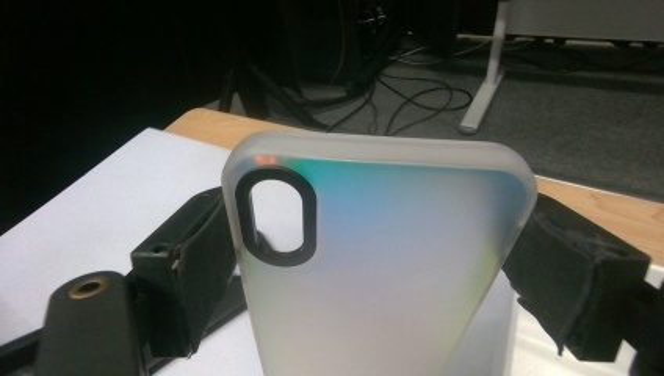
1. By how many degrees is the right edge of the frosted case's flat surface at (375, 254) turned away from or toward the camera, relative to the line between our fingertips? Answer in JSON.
{"direction": "toward", "degrees": 2}
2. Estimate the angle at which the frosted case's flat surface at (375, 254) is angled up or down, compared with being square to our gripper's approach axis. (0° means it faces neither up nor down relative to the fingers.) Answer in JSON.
{"direction": "down", "degrees": 15}
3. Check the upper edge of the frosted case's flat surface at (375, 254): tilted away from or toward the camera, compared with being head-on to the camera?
Toward
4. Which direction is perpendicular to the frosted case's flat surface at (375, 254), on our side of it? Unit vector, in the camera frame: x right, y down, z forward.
[-0.04, 0.54, -0.84]
